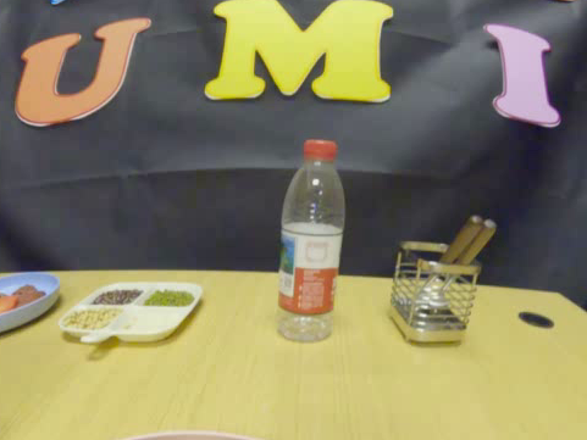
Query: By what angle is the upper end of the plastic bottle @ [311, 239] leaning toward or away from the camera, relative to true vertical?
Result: 7 degrees away
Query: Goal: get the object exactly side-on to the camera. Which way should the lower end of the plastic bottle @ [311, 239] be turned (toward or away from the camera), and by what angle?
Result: turn it 6 degrees toward the camera
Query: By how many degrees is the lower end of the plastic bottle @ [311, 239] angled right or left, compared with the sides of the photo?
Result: 5 degrees left
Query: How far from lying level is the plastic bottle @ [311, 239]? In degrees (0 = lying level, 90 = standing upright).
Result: 83 degrees
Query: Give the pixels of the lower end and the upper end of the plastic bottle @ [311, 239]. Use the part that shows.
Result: [302, 341] and [322, 140]
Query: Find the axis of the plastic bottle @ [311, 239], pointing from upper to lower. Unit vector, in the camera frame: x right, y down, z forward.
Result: [-0.07, 1.00, 0.04]
